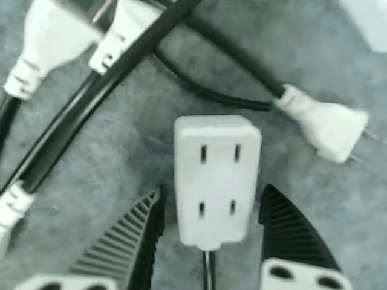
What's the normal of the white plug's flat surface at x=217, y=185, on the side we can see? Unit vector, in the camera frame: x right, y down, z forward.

x=0.08, y=0.36, z=-0.93

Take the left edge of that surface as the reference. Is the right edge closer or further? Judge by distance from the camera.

Further

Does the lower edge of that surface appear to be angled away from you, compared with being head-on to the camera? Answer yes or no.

Yes

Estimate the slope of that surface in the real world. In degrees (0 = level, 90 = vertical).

6 degrees

